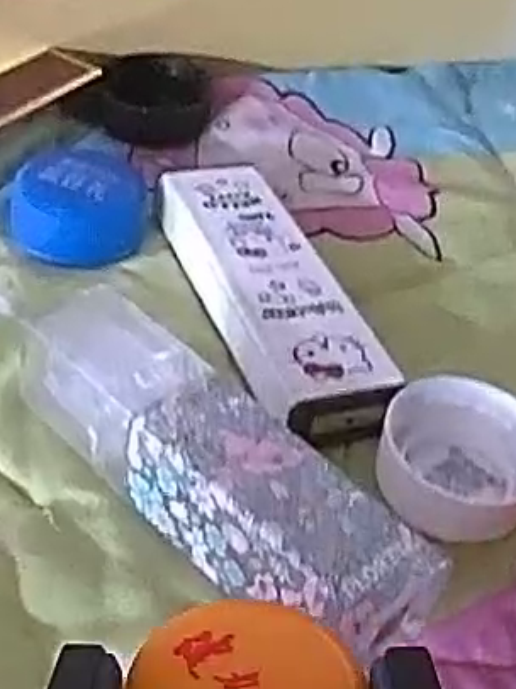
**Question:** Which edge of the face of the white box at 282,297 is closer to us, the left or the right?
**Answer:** The left edge.

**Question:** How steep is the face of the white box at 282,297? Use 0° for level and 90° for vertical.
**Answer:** 1 degree.

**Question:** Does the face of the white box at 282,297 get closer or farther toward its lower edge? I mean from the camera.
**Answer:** Closer.

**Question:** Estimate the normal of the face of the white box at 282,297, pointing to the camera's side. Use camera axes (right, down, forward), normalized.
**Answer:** x=0.14, y=-0.76, z=-0.64

